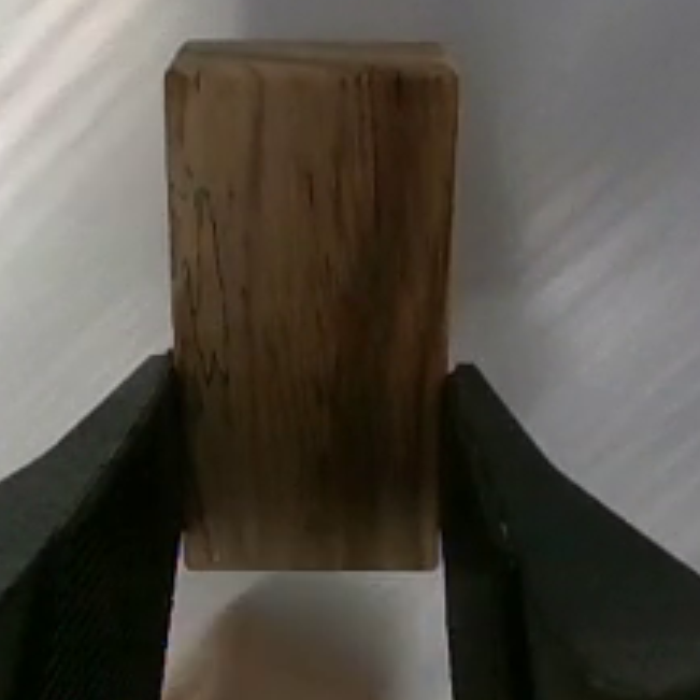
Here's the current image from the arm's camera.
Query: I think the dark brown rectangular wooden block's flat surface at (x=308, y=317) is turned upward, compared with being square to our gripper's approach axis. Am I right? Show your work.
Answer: Normal (right, down, forward): [-0.01, 0.43, -0.90]
Fingers: [0.02, -0.83, 0.56]
Result: Yes.
